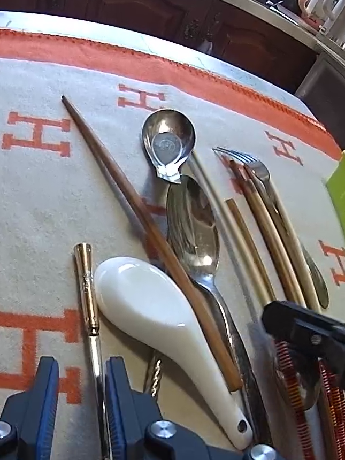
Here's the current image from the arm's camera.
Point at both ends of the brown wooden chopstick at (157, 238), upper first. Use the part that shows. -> (61, 96) and (240, 388)
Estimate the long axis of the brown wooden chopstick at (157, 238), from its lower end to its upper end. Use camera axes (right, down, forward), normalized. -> x=-0.50, y=-0.76, z=0.42
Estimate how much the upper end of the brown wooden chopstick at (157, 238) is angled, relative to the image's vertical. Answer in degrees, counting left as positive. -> 32
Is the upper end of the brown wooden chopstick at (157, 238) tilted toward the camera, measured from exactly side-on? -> no
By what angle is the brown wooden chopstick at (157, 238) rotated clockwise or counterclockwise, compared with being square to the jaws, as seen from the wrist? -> counterclockwise by 29 degrees
